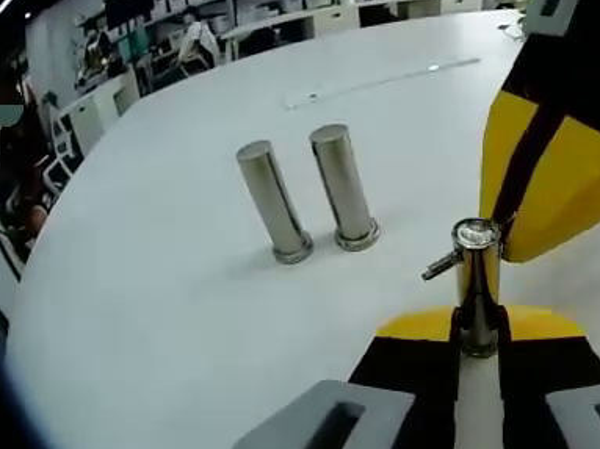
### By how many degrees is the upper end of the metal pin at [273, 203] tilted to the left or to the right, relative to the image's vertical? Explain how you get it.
Ends: upper [251, 143]; lower [299, 261]
Result: 22° to the left.

